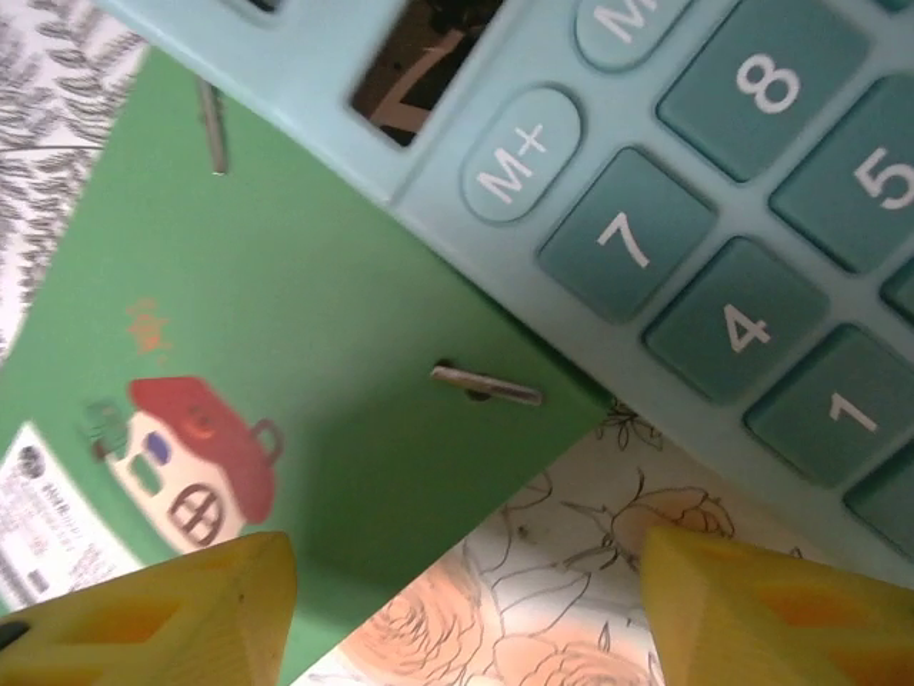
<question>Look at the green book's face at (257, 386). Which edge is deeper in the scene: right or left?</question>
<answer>left</answer>
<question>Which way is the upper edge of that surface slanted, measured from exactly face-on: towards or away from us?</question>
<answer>towards</answer>
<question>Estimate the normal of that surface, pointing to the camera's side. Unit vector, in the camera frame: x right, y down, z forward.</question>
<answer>x=-0.31, y=0.18, z=-0.93</answer>
